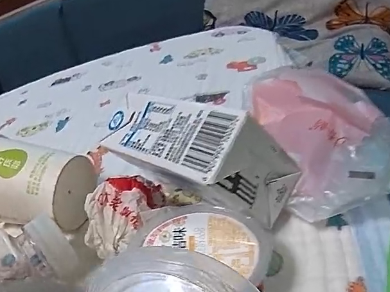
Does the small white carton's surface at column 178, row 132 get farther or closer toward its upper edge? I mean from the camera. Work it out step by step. Normal (right, down, forward): [-0.60, -0.49, -0.63]
Result: farther
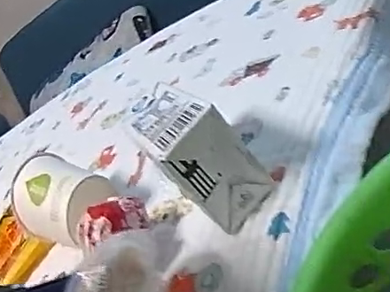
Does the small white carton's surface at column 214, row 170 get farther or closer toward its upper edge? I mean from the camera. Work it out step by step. Normal (right, down, forward): [0.36, 0.21, -0.91]
Result: closer
